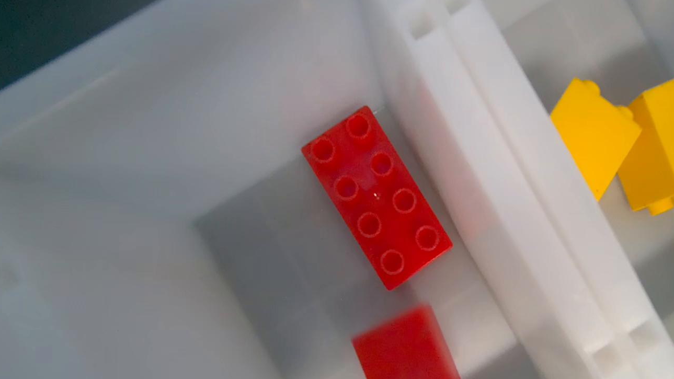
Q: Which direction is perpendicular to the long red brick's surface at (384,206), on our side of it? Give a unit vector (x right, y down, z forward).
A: x=-0.27, y=-0.16, z=-0.95
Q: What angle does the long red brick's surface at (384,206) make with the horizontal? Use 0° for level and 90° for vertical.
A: 1°
